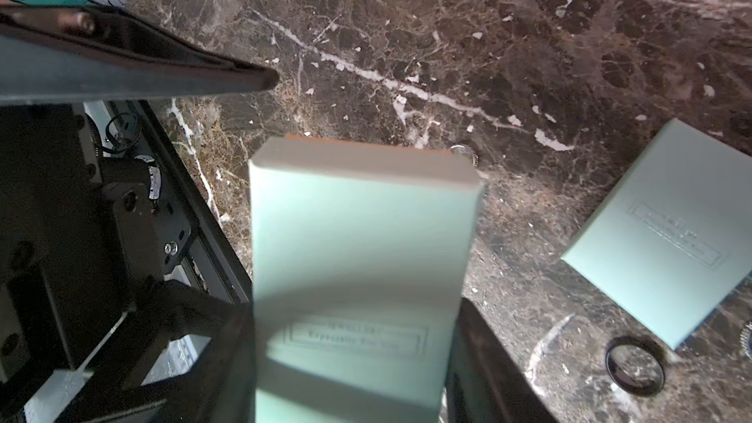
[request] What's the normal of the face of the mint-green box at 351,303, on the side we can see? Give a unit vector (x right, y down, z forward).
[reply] (0.00, 0.47, -0.88)
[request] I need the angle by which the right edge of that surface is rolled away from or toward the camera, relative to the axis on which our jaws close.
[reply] 4° toward the camera
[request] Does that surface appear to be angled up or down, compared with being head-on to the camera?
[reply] down
